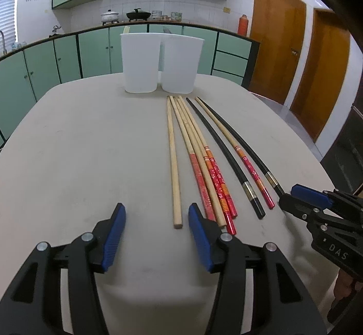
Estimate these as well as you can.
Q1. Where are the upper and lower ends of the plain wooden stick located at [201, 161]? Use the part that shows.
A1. [174, 97] and [222, 226]

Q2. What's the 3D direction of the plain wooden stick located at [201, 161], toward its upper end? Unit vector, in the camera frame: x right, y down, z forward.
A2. (-0.18, -0.74, 0.65)

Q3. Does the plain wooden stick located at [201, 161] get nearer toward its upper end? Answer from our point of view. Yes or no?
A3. No

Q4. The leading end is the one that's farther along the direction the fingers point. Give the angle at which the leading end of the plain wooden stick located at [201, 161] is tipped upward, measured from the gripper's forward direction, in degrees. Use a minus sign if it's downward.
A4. 33

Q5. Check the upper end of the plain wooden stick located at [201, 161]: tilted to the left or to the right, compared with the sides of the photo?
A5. To the left

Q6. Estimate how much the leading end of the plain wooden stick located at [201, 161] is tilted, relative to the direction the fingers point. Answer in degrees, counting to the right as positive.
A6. -5

